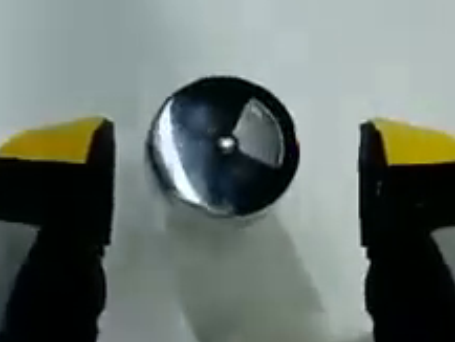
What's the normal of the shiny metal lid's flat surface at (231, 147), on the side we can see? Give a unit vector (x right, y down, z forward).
x=0.10, y=-0.14, z=-0.98
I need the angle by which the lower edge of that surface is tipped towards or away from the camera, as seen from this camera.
Towards the camera by 11 degrees
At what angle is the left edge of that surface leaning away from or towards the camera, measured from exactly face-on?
Towards the camera by 6 degrees
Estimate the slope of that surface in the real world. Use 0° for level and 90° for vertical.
0 degrees
